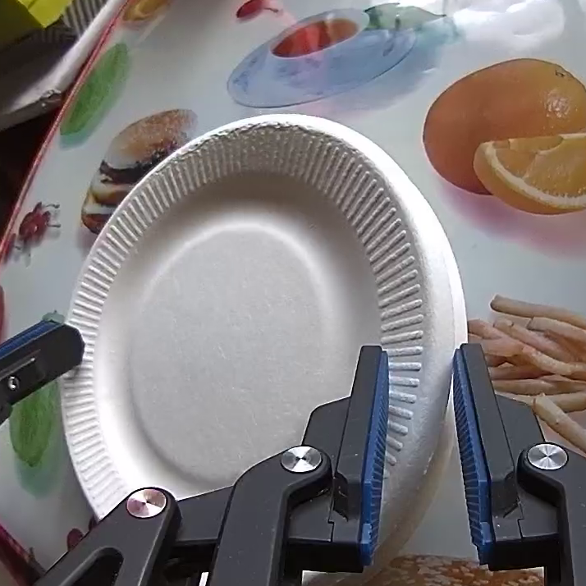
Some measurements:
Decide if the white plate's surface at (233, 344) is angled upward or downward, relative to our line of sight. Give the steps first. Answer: Normal (right, down, forward): x=-0.55, y=-0.25, z=-0.80
Result: Up
